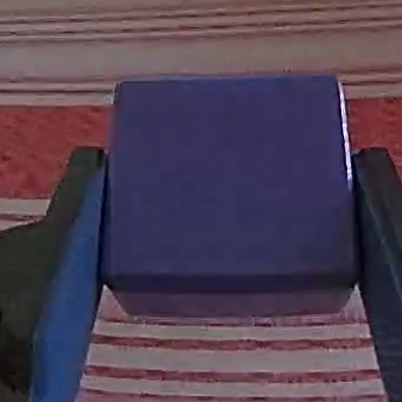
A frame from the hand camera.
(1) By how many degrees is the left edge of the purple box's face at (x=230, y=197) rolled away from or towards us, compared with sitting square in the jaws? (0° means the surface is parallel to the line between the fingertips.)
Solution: 2° away
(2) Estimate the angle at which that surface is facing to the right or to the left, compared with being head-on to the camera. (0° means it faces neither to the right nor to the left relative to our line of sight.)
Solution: 1° left
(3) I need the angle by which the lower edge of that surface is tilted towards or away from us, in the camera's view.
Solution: 25° towards
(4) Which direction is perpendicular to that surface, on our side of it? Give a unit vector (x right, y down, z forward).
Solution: x=-0.05, y=-0.42, z=-0.91
